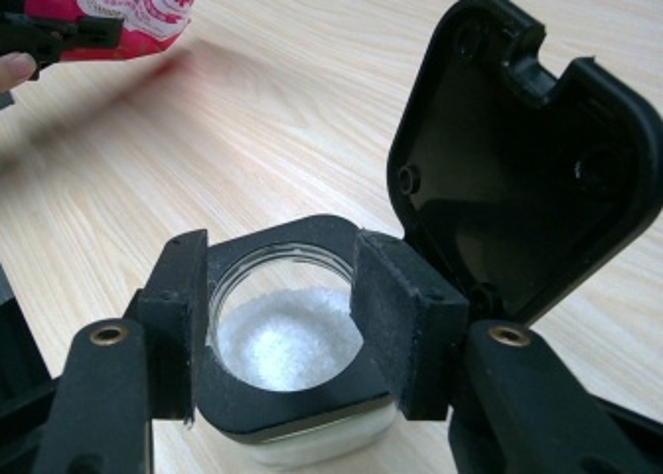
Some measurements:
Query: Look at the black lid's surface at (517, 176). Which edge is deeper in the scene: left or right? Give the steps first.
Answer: Normal (right, down, forward): (-0.94, 0.15, -0.31)
Result: left
